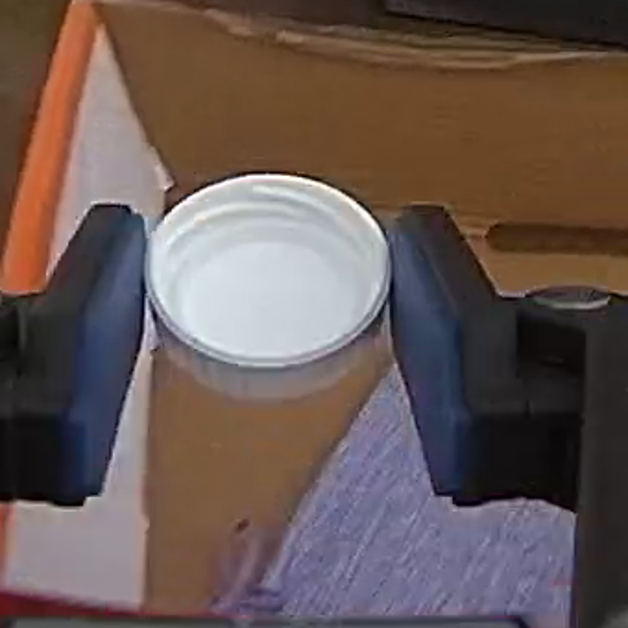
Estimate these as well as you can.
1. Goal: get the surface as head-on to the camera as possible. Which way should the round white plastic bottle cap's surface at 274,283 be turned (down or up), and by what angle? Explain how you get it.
Normal (right, down, forward): [-0.03, -0.53, -0.85]
Result: Turn it 33° down
